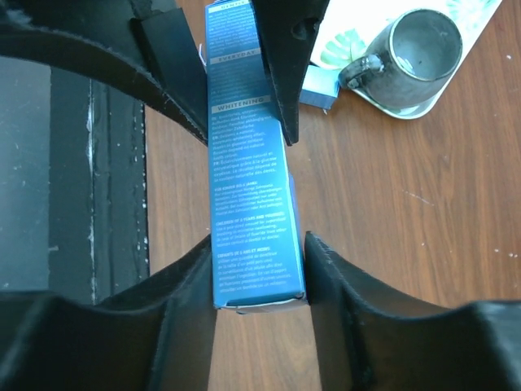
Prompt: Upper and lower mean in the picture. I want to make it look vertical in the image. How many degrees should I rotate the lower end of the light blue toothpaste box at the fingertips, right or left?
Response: turn it 8 degrees left

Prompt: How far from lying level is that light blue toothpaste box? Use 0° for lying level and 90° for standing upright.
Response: 18 degrees

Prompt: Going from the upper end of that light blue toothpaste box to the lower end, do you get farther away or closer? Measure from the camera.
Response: closer

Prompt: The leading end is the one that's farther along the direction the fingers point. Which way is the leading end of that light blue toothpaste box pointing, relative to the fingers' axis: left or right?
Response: left

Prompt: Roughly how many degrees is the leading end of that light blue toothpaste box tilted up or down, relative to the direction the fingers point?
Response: 16 degrees up

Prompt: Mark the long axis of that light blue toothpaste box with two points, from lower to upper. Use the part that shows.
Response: column 267, row 312 and column 226, row 1

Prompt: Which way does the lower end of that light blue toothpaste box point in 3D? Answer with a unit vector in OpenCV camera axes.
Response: x=0.13, y=0.90, z=-0.41

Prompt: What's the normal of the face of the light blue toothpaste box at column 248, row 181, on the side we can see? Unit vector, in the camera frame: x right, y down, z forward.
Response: x=-0.19, y=-0.39, z=-0.90

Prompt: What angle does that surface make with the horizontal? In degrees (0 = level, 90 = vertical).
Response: 21 degrees

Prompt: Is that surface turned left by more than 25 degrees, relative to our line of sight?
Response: no

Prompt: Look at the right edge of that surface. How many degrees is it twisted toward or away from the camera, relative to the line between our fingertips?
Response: 10 degrees toward the camera

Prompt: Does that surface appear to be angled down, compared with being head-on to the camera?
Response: no

